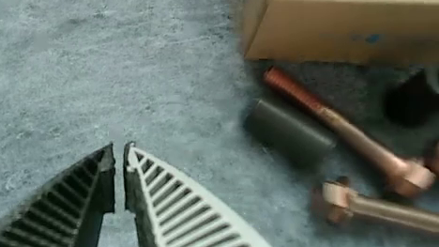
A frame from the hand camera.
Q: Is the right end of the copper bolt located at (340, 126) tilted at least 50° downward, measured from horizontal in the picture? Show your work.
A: Ends: right (424, 190); left (267, 70)
Result: no
